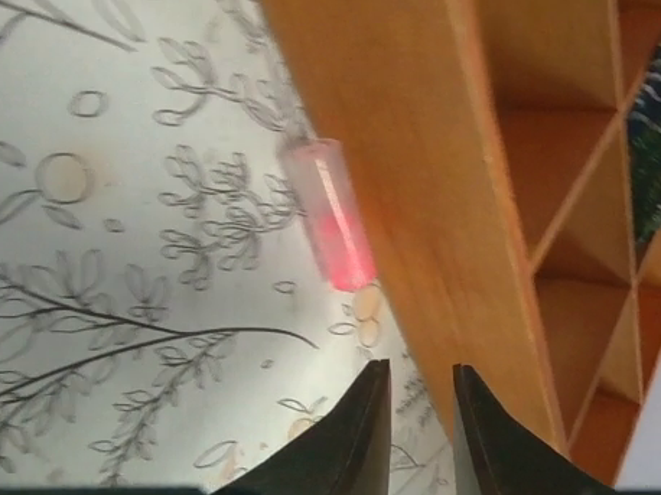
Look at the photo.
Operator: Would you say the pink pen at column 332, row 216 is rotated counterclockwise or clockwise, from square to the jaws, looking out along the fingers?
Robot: counterclockwise
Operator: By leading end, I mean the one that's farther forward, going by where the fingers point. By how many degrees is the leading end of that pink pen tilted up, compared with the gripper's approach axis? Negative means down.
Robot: 74
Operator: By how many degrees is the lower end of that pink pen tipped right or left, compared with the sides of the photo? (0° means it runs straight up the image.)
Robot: right by 18°
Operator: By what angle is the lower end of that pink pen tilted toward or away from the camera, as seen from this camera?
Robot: away from the camera by 25°
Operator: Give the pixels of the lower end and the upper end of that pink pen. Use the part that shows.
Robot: column 355, row 290 and column 308, row 140
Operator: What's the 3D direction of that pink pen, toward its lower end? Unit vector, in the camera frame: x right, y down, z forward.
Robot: [0.28, 0.85, 0.45]
